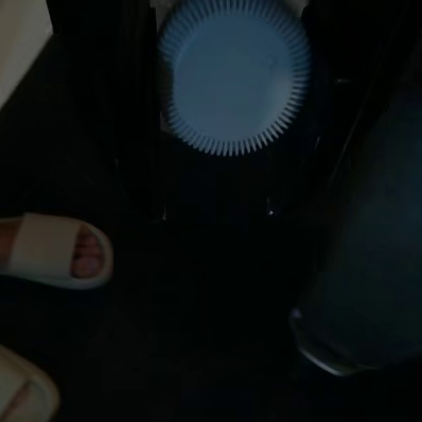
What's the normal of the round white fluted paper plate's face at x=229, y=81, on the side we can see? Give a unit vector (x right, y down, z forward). x=-0.05, y=0.52, z=-0.85
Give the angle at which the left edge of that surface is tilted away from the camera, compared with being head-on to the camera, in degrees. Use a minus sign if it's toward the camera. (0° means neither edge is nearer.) 1
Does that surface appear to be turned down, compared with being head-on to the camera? yes
